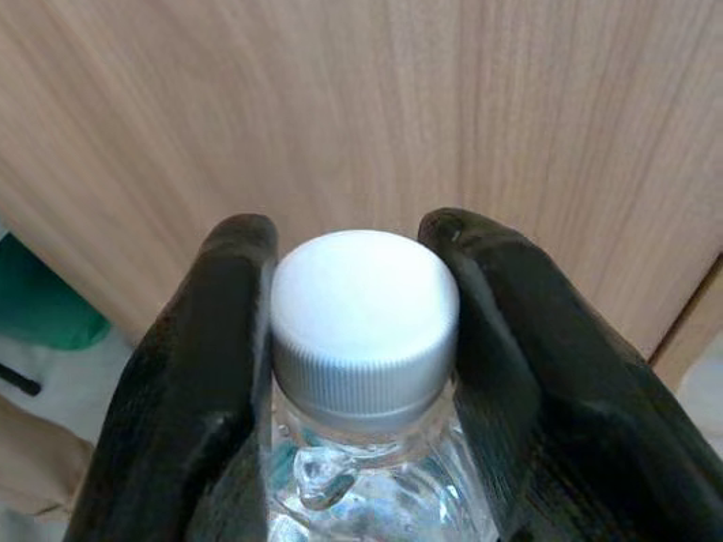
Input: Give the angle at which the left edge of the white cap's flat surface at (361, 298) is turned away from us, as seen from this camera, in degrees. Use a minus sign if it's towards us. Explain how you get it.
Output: Normal (right, down, forward): (0.01, -0.68, -0.73)
Result: -1
